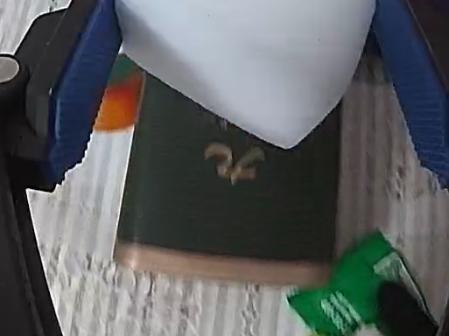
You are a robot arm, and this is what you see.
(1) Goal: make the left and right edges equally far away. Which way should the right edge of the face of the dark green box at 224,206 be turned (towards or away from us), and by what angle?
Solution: turn it 2° away from us
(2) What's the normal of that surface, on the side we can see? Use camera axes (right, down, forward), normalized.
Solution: (-0.04, -0.11, -0.99)
